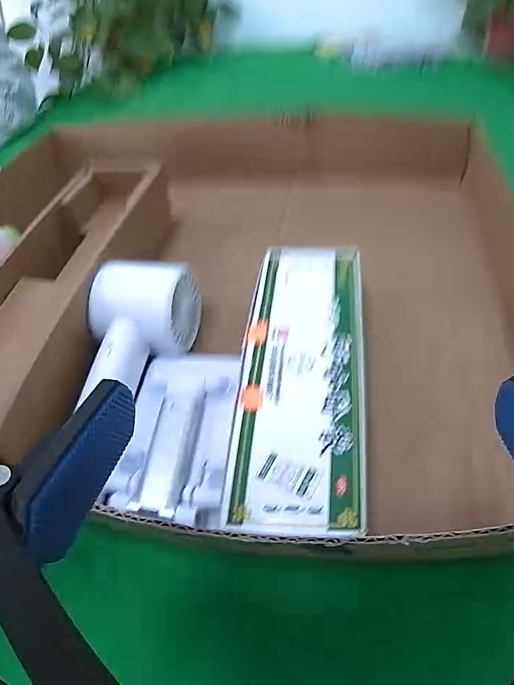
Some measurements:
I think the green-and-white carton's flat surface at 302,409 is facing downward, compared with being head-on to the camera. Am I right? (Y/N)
N
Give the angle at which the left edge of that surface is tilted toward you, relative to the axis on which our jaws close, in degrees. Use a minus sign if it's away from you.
-3
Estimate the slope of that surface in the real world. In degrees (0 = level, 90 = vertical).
5 degrees
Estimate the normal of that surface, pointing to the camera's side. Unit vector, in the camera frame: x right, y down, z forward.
(-0.14, -0.58, -0.80)
